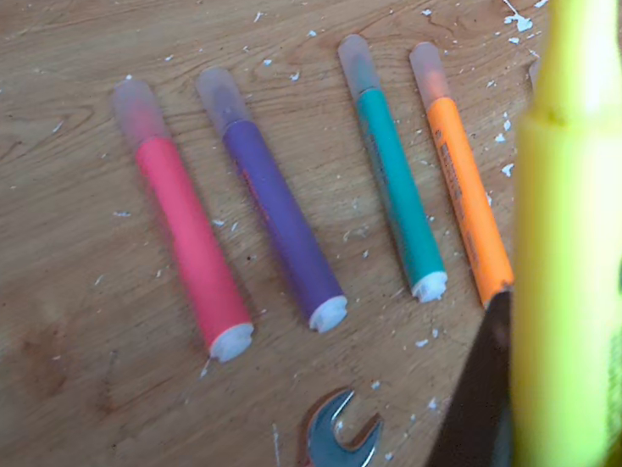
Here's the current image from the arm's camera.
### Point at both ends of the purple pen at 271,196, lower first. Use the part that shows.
334,326 and 210,68

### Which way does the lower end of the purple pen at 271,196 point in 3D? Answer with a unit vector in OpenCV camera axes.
x=0.45, y=0.78, z=-0.43

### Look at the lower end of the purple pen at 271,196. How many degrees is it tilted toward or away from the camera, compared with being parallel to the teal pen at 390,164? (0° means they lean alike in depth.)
1 degree toward.

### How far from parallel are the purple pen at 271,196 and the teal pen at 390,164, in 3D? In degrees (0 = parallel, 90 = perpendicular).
12 degrees.

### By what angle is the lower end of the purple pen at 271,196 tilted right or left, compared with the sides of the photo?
26 degrees right.

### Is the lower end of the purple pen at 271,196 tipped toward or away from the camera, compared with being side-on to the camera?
Toward.

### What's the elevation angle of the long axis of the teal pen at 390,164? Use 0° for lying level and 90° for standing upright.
0 degrees.

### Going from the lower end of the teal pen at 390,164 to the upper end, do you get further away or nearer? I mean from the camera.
Further away.

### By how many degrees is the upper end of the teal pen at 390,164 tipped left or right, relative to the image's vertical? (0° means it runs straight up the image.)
18 degrees left.

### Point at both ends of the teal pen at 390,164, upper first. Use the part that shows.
347,36 and 435,300

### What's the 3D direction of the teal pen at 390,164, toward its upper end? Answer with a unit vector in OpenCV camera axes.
x=-0.27, y=-0.87, z=0.43

